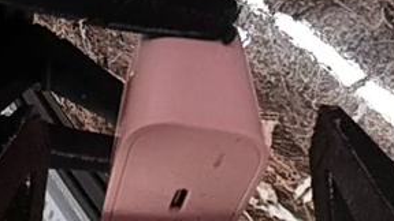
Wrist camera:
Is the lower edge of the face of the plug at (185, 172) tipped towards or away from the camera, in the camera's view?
away
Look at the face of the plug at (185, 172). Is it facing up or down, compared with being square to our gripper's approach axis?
up
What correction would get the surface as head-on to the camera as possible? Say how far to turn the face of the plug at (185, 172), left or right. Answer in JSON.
{"turn": "left", "degrees": 2}
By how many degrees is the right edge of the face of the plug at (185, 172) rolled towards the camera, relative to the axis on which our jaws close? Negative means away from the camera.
-1
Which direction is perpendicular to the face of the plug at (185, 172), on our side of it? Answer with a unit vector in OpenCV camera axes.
x=0.04, y=0.65, z=-0.76
